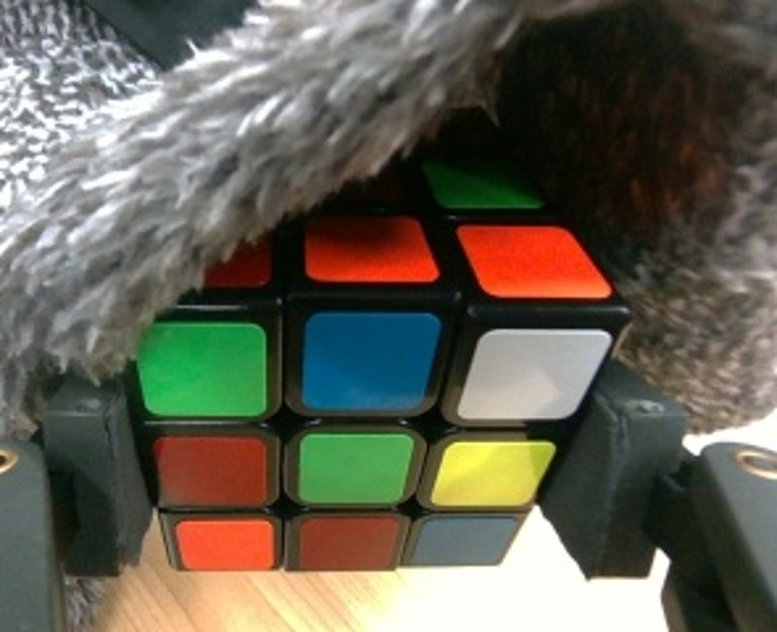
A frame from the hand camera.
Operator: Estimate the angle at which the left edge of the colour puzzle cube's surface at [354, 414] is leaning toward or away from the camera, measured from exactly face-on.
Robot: 7 deg toward
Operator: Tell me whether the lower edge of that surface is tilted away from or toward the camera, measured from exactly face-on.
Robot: away
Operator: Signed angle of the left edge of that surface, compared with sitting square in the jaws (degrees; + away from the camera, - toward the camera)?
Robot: 0
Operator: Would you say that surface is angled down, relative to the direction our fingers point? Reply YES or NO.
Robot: YES
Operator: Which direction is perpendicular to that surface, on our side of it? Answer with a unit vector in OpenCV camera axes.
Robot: [0.14, 0.58, -0.80]
